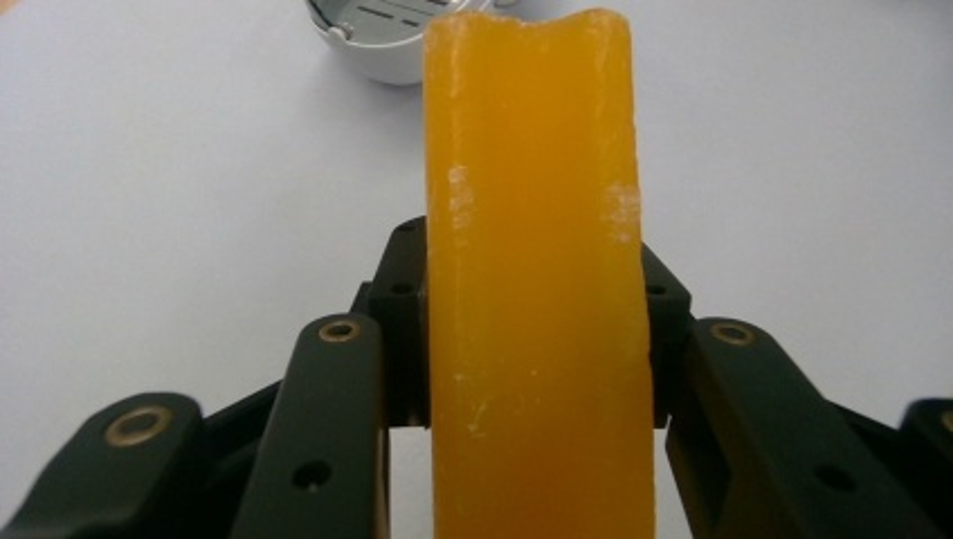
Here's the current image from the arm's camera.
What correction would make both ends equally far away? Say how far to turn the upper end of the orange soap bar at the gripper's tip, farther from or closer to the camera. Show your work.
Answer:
Ends: upper (527, 5); lower (544, 538)
Axis, lower to upper (right, down, forward): (-0.02, -0.99, 0.11)
Result: turn it closer to the camera by 8°
